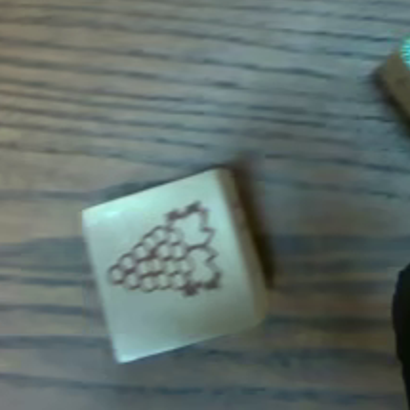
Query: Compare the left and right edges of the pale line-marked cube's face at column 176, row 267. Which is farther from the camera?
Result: Left.
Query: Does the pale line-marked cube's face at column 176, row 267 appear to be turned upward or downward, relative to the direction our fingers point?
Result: Up.
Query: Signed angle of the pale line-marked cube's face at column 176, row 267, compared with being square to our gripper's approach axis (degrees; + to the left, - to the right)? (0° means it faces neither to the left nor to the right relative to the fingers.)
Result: 11
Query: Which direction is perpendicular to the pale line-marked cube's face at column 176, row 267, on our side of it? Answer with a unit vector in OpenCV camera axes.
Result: x=-0.15, y=0.02, z=-0.99
